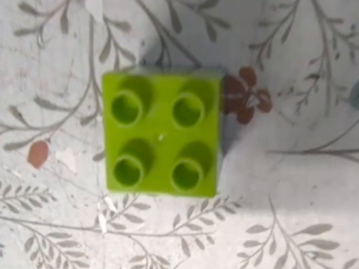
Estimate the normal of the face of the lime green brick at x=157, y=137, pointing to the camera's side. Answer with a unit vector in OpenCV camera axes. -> x=-0.13, y=0.23, z=-0.97
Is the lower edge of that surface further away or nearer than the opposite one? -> Further away
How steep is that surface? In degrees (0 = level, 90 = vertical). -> 3 deg
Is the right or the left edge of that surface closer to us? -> Right
